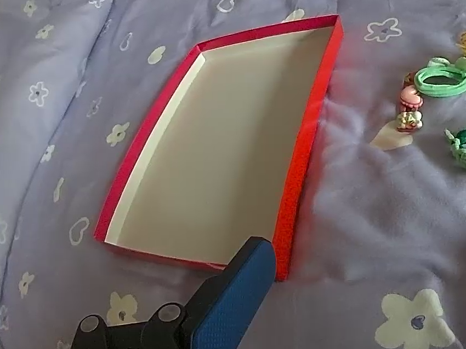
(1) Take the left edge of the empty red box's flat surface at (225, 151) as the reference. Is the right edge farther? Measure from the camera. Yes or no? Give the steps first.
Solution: Normal (right, down, forward): [-0.50, -0.56, -0.66]
Result: No
